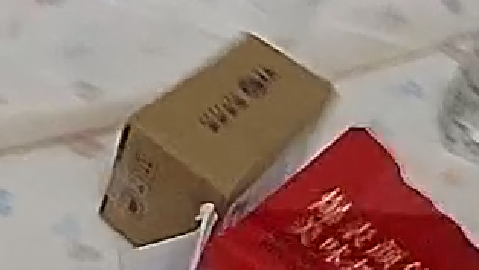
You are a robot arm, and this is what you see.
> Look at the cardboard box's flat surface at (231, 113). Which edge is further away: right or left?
right
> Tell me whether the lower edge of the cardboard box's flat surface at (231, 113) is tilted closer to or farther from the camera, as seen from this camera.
closer
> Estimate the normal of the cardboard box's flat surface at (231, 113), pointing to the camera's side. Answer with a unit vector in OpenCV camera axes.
(0.21, -0.67, -0.71)
